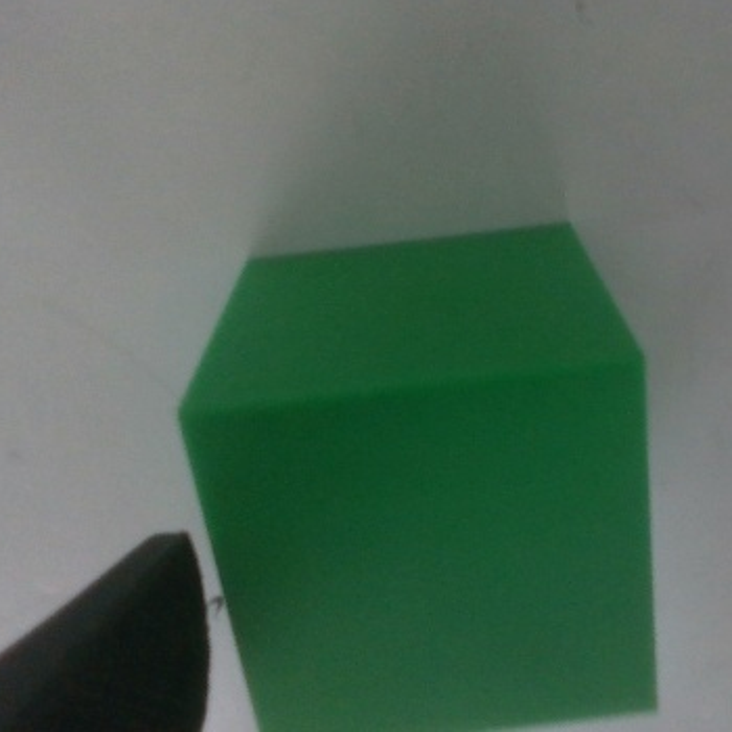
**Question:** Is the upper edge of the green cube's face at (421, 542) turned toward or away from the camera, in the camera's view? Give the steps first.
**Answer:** Normal (right, down, forward): (0.03, 0.34, -0.94)
Result: toward the camera

